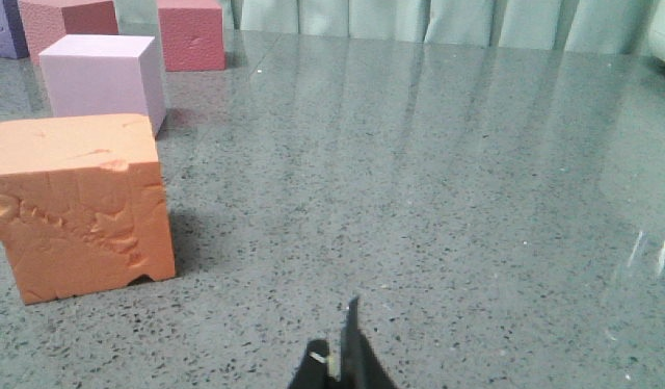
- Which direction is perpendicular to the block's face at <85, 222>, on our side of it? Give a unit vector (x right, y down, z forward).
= x=0.37, y=0.44, z=-0.82
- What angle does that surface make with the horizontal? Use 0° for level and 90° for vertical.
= 89 degrees
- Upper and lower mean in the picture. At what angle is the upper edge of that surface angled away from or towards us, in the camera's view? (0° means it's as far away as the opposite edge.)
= towards by 29 degrees
